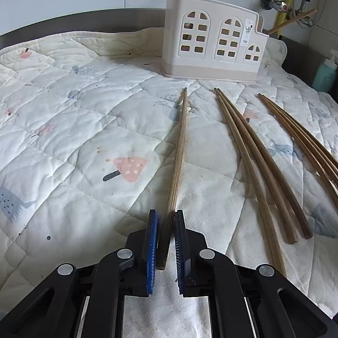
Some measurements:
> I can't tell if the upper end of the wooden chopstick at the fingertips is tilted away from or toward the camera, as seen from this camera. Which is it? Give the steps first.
Ends: upper (188,88); lower (160,269)
Axis, lower to upper (right, down, forward): (0.14, -0.73, 0.67)
Result: away from the camera
